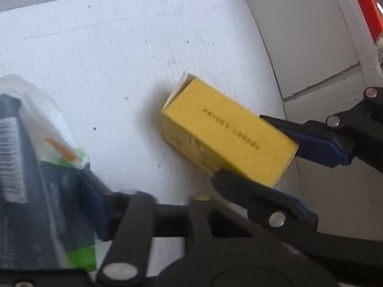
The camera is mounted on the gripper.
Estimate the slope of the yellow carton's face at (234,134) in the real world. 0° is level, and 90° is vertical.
31°
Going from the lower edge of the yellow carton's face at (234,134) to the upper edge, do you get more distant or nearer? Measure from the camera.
more distant
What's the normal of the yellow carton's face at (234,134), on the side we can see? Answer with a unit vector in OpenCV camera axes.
[-0.01, -0.41, -0.91]
